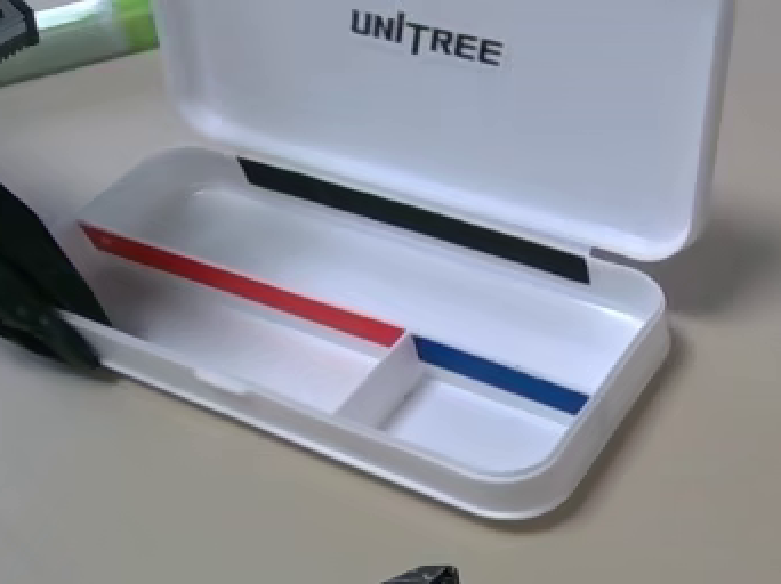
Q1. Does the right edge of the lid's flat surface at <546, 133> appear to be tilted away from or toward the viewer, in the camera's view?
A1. toward

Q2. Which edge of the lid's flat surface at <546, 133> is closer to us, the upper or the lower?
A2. upper

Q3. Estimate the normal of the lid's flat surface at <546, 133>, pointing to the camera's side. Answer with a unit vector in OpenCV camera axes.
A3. (-0.64, 0.30, -0.71)

